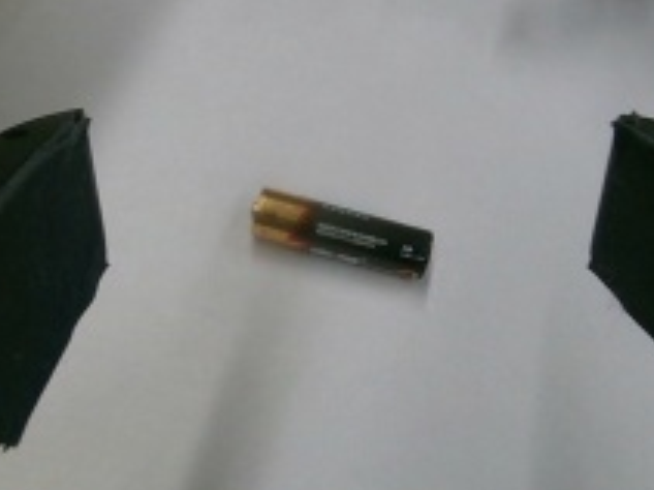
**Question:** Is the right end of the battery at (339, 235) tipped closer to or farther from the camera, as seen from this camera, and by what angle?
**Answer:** 0°

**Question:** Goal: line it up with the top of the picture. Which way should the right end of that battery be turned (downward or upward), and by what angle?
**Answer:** Turn it up by 15°

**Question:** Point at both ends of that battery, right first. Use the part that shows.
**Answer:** (430, 258) and (250, 211)

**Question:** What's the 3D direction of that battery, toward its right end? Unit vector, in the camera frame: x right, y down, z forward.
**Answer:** (0.97, 0.25, -0.01)

